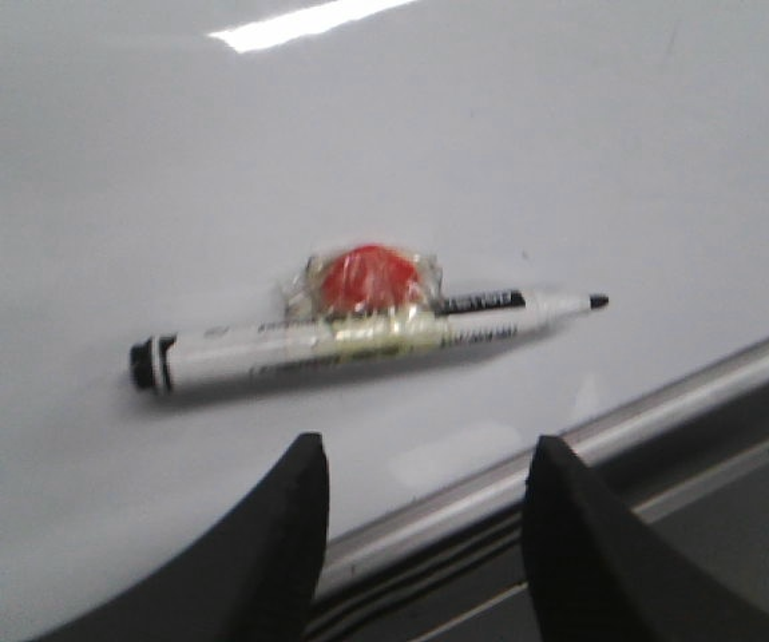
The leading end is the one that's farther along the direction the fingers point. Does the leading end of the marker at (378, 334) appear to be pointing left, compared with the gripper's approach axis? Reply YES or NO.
NO
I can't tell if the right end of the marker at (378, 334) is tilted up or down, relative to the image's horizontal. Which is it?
Up
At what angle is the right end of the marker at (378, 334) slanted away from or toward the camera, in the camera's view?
11 degrees away from the camera
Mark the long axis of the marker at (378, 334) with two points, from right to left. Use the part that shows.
(608, 299) and (131, 372)
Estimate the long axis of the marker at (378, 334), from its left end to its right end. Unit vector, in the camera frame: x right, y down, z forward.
(0.97, -0.14, 0.18)
